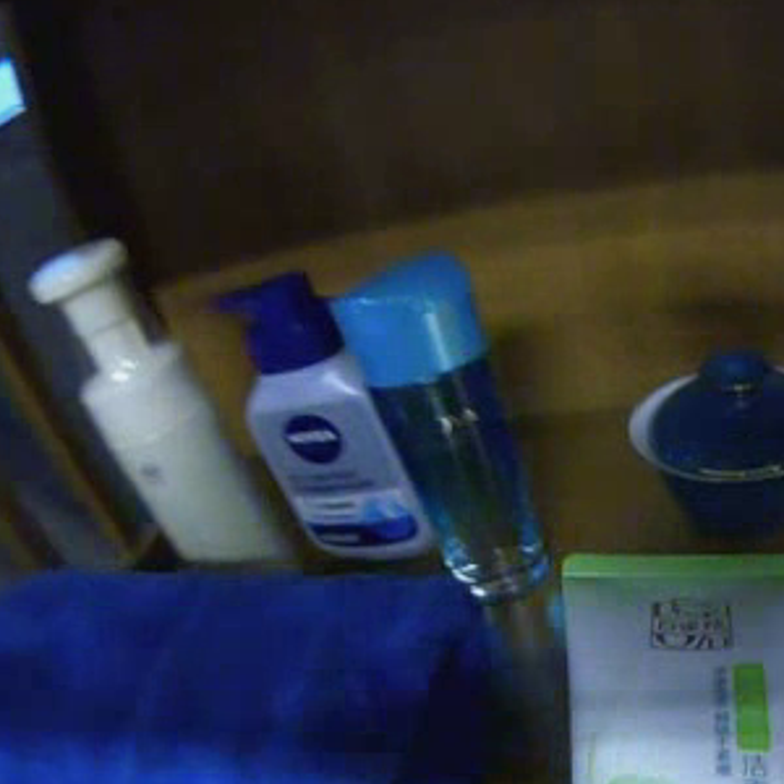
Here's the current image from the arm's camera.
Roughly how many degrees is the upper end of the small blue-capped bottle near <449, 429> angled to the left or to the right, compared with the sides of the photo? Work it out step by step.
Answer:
Ends: upper <389, 265>; lower <516, 594>
Result: Left by 21 deg
